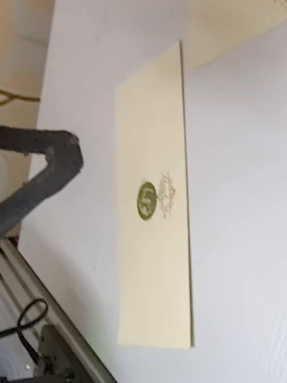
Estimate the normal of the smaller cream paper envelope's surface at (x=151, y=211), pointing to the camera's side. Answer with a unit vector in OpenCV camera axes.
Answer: (-0.87, -0.08, -0.49)
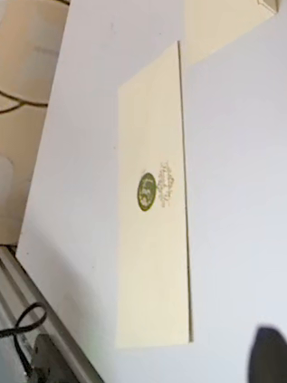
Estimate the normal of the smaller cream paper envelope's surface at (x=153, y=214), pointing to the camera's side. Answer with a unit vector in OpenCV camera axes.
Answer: (-0.87, -0.12, -0.48)
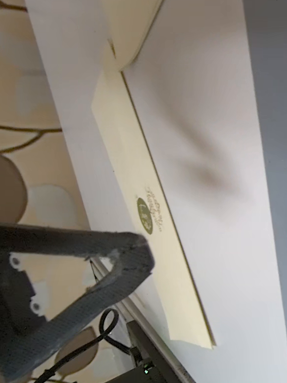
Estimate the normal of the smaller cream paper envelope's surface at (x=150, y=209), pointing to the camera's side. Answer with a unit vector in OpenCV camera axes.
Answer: (-0.94, 0.21, -0.26)
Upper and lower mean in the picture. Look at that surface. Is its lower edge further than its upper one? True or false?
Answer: True
